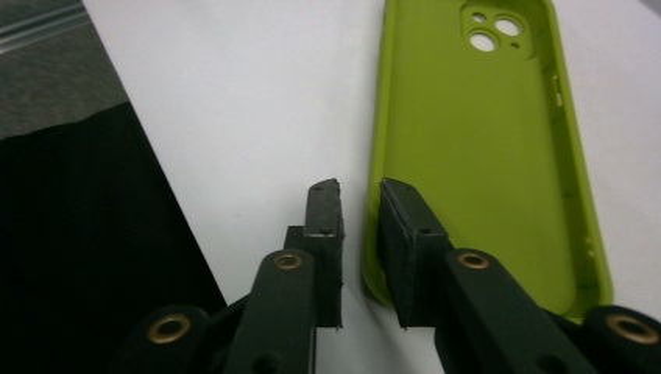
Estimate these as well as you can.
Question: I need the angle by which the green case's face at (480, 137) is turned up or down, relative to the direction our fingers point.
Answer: Up by 41°

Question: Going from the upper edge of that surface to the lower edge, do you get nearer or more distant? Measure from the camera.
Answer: Nearer

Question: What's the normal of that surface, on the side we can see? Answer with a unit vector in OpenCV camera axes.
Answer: (0.06, -0.39, -0.92)

